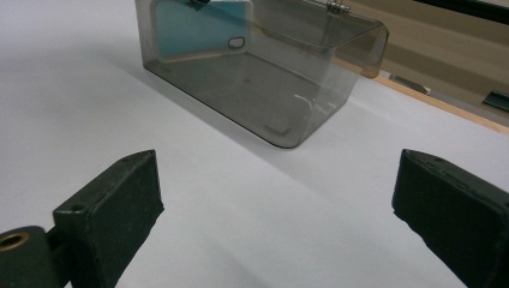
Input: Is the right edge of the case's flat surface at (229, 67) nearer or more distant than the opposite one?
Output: nearer
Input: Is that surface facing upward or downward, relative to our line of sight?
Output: down
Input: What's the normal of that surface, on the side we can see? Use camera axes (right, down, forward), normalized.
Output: (-0.59, 0.45, -0.68)
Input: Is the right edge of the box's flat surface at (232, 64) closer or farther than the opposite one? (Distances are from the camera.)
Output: closer
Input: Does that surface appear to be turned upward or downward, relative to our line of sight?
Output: down
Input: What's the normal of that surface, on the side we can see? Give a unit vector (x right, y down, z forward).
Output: (-0.59, 0.45, -0.68)
